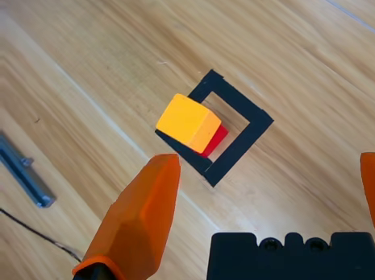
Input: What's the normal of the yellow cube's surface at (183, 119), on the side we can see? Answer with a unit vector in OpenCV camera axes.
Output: x=-0.38, y=-0.22, z=-0.90
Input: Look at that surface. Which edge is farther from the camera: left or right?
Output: the left edge
